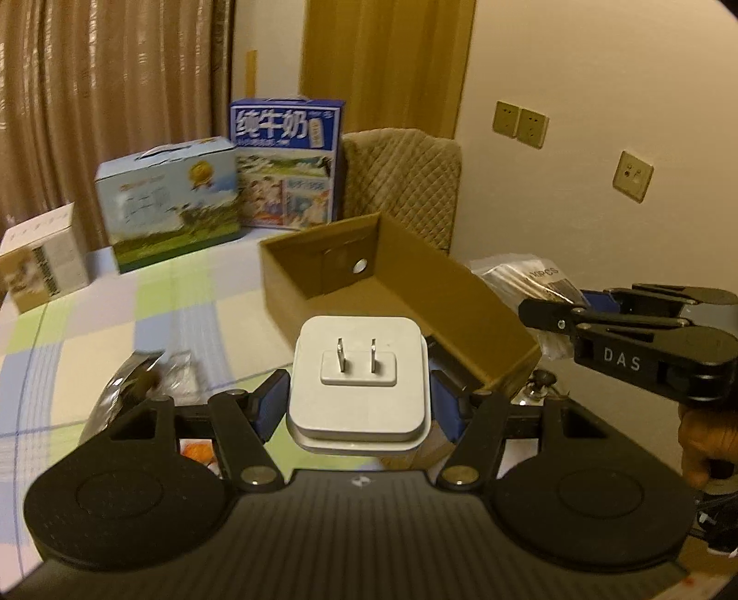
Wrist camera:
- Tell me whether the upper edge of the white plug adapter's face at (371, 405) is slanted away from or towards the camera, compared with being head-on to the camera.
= Away.
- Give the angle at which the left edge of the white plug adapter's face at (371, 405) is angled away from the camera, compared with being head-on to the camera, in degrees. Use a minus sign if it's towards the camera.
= 1
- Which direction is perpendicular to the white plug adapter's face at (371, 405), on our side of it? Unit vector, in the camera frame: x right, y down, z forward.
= x=-0.03, y=-0.68, z=-0.73
